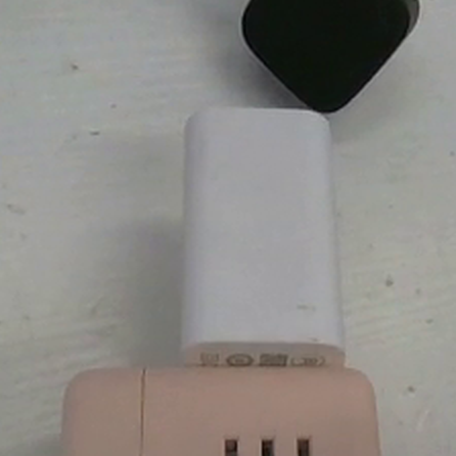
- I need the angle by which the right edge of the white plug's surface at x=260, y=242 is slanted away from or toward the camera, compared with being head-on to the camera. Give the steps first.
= Normal (right, down, forward): (0.04, -0.62, -0.78)
Result: 6 degrees away.
